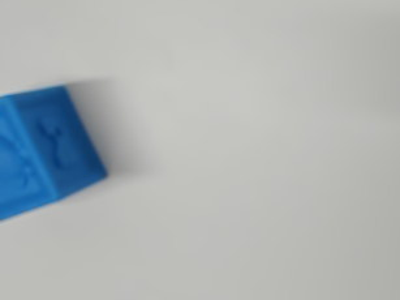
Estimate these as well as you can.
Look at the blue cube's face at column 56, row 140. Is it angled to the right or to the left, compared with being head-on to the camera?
To the right
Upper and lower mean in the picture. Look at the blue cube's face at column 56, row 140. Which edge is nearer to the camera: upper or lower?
The lower edge
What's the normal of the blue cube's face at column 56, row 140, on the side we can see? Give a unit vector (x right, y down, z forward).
(0.84, -0.37, -0.39)
